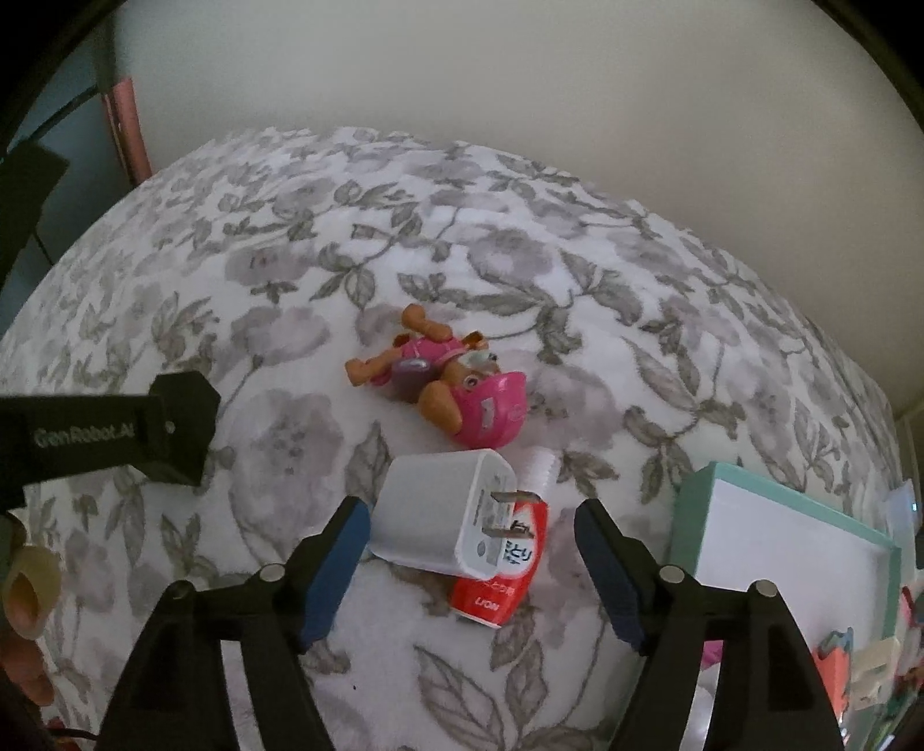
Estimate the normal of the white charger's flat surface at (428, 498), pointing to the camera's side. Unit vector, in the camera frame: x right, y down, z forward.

(-0.48, -0.60, -0.64)

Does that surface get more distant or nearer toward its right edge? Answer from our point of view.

Nearer.

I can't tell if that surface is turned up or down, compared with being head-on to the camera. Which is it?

Up.

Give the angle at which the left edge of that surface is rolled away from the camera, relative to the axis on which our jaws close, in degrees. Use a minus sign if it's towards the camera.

28

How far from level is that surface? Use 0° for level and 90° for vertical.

33 degrees.

